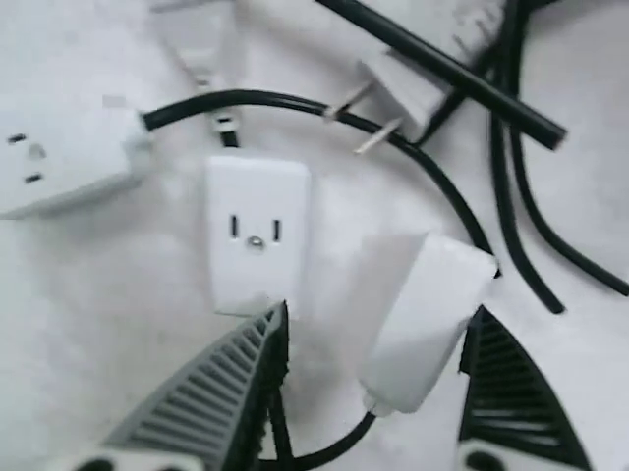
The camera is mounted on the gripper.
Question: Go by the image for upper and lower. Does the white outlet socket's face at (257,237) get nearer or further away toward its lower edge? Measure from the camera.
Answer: further away

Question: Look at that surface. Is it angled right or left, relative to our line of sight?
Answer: left

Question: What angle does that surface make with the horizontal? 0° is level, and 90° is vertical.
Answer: 4 degrees

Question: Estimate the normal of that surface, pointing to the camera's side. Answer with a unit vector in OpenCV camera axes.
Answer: (-0.09, 0.28, -0.96)

